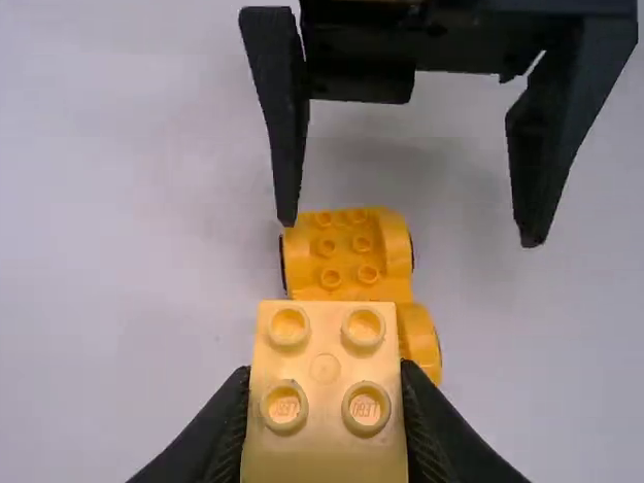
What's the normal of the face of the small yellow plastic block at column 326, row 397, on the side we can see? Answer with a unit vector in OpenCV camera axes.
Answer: [-0.04, -0.47, -0.88]
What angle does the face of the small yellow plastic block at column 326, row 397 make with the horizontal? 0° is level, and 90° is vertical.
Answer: 6 deg
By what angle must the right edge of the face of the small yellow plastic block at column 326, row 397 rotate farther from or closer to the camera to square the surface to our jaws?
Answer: Turn it 2 deg farther from the camera
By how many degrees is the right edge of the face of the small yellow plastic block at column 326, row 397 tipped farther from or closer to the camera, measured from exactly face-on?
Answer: 2 deg closer to the camera
